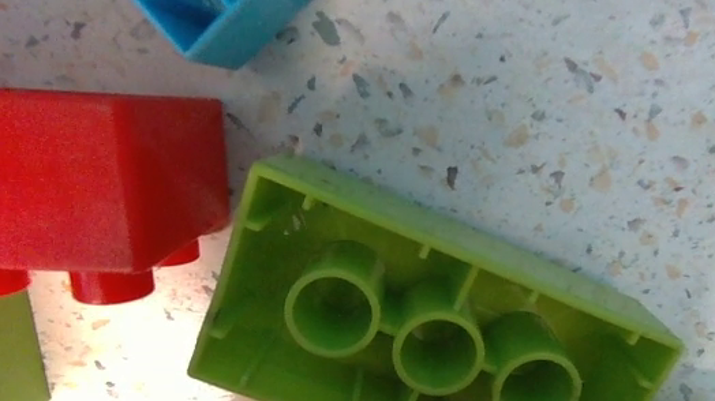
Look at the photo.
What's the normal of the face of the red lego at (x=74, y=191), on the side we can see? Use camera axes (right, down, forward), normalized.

(-0.08, 0.15, -0.99)

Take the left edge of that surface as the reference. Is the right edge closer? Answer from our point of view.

Yes

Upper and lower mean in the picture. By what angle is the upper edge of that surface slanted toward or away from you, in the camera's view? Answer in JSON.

{"direction": "toward", "degrees": 11}

